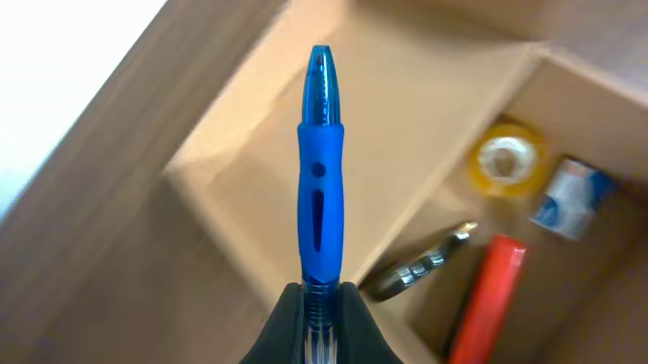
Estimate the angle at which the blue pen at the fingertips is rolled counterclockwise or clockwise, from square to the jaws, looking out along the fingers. 0 degrees
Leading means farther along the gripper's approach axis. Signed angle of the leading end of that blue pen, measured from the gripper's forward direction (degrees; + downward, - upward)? -72
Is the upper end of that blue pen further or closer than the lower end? Closer
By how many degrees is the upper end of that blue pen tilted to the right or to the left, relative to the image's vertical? 0 degrees
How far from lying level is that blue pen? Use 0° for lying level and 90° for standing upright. 15 degrees
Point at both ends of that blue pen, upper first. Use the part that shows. (321, 46) and (320, 362)
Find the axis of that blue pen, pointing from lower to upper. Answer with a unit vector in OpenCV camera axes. x=0.00, y=-0.99, z=-0.14
